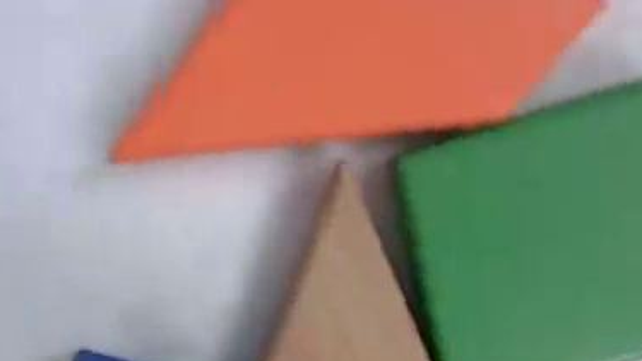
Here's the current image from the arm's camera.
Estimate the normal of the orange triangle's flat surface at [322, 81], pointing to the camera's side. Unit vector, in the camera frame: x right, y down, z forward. (0.11, 0.16, -0.98)
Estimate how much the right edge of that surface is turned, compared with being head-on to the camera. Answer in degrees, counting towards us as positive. -6
